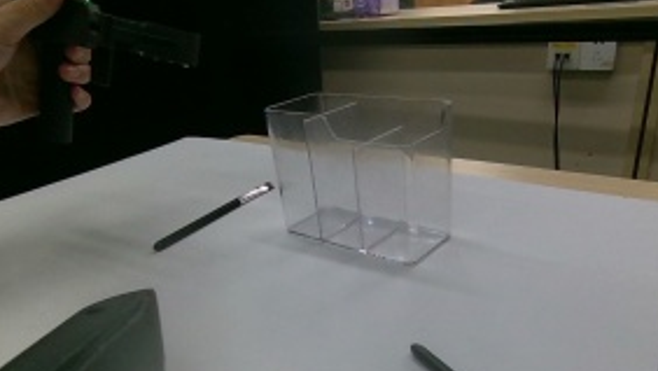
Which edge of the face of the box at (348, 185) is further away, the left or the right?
Left.
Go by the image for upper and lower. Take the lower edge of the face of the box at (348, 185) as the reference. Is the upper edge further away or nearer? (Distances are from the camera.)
Nearer.
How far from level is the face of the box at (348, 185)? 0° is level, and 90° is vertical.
88 degrees.
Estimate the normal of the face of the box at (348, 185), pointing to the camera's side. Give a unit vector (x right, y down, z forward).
(-0.64, 0.35, -0.68)
